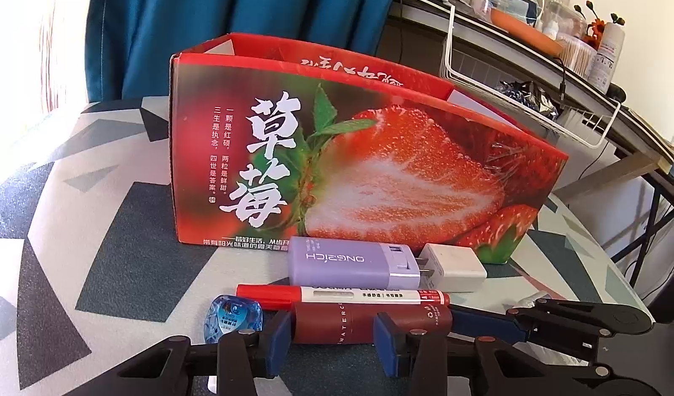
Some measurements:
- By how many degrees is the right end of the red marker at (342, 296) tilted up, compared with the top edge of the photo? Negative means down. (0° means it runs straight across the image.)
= -1
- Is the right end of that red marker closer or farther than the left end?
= farther
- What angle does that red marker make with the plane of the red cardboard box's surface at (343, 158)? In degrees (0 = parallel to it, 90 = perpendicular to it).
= 0 degrees
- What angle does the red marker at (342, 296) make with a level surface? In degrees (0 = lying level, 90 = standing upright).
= 1 degree
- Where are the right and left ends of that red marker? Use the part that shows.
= (449, 296) and (236, 293)
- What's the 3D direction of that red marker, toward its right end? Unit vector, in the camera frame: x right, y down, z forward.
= [0.96, 0.10, 0.26]
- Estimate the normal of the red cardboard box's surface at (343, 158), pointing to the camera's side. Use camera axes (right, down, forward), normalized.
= [0.17, 0.53, -0.83]
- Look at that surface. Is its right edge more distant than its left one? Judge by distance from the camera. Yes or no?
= yes
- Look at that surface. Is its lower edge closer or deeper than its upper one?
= deeper
